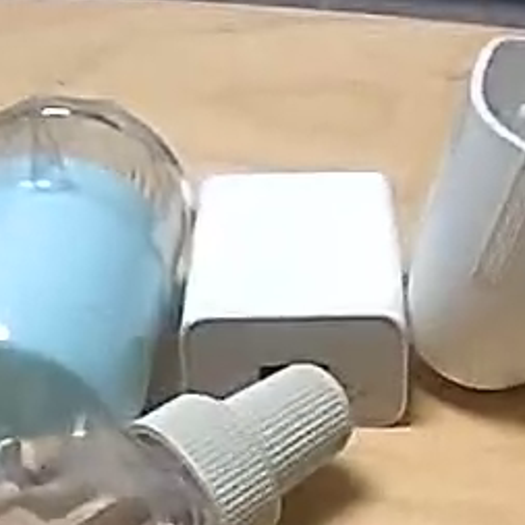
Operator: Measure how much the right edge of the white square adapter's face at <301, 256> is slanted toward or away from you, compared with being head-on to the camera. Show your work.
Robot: Normal (right, down, forward): (-0.04, -0.82, -0.57)
Result: 2° toward.
